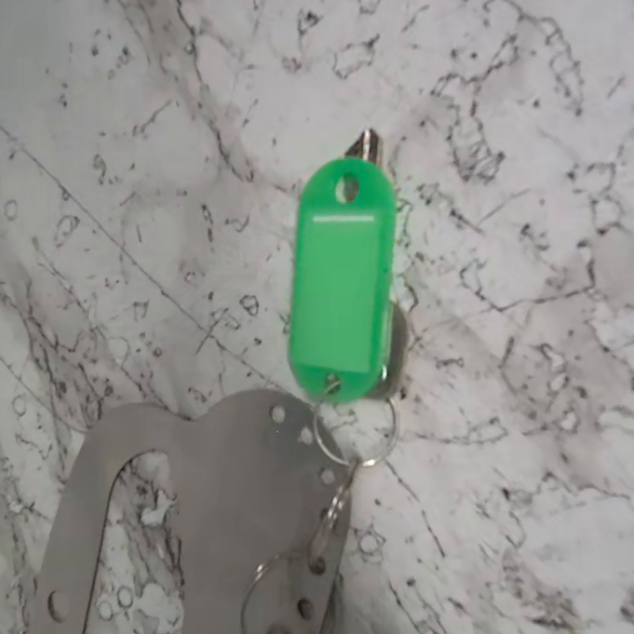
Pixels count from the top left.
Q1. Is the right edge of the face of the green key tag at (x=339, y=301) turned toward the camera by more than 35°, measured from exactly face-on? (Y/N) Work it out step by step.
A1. Normal (right, down, forward): x=-0.38, y=0.03, z=-0.92
Result: N

